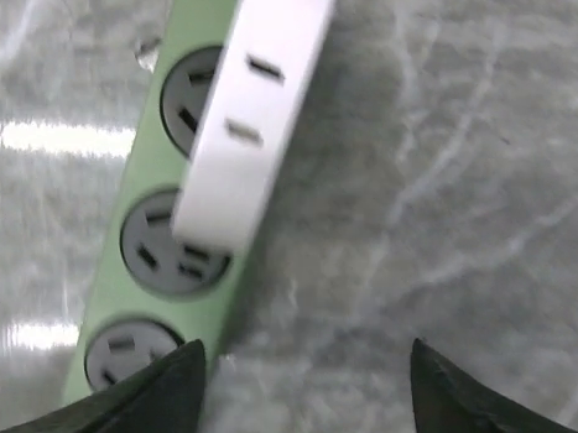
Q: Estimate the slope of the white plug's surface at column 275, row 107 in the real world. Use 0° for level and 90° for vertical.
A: 9 degrees
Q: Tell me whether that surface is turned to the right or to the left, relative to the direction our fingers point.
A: right
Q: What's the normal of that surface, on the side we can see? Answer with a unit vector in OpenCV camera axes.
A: [0.10, 0.12, -0.99]
